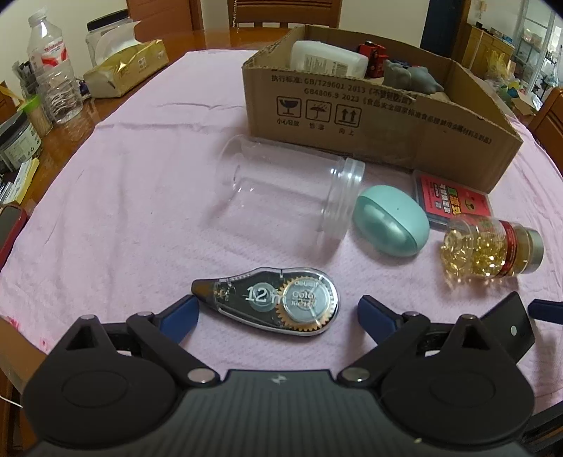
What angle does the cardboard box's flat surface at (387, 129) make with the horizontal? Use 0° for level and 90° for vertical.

89 deg

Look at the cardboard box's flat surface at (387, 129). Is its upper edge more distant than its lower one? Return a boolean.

False

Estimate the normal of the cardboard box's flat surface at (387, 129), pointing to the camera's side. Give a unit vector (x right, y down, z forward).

[-0.25, 0.79, -0.56]

